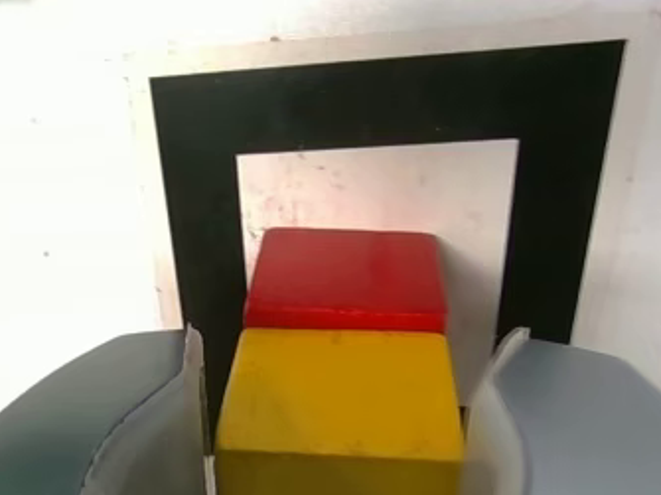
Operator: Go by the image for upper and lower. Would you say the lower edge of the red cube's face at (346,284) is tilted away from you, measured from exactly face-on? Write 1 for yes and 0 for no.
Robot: 0
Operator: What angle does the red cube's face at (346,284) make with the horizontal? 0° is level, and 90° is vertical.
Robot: 90°.
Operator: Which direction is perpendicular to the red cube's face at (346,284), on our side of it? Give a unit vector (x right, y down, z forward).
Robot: [0.06, -0.92, -0.39]
